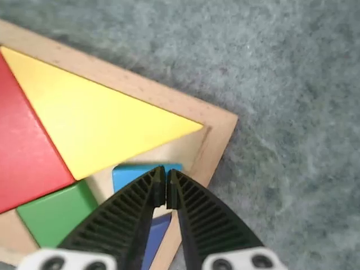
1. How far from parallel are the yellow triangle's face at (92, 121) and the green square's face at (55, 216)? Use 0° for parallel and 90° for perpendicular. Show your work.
Normal (right, down, forward): [-0.01, 0.21, -0.98]
Other normal: [-0.04, 0.23, -0.97]
Result: 2 deg
